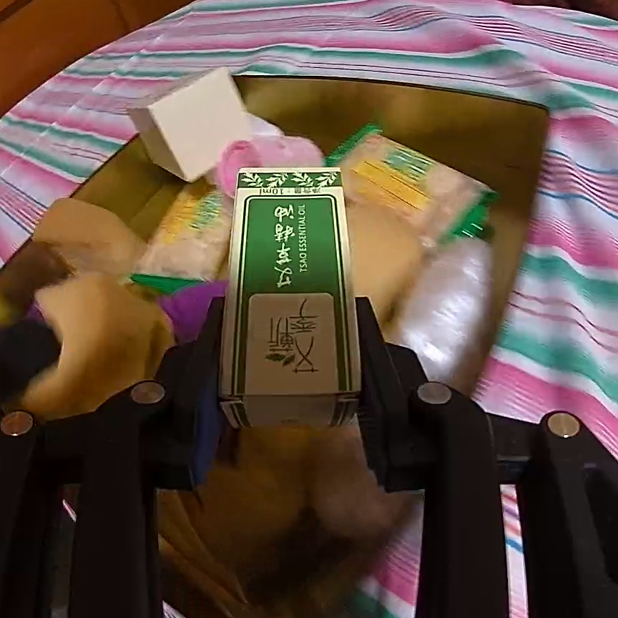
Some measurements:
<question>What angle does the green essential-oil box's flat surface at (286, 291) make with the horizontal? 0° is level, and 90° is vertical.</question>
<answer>17 degrees</answer>
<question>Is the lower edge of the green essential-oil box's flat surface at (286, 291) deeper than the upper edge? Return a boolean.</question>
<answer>False</answer>
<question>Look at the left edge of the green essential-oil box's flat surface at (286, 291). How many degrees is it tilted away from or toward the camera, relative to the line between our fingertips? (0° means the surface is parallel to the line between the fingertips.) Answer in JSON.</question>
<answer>{"direction": "away", "degrees": 1}</answer>
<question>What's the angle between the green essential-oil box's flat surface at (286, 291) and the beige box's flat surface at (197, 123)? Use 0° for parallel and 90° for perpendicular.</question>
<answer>62 degrees</answer>
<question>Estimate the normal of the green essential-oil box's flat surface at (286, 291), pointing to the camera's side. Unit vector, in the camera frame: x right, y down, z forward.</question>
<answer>[0.02, -0.47, -0.88]</answer>
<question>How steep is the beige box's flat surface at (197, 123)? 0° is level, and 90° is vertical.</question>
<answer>74 degrees</answer>
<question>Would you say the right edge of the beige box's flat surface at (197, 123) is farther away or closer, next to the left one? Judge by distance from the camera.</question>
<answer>Farther away</answer>
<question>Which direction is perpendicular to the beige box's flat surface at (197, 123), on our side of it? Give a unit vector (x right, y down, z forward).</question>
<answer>[0.49, 0.44, -0.75]</answer>
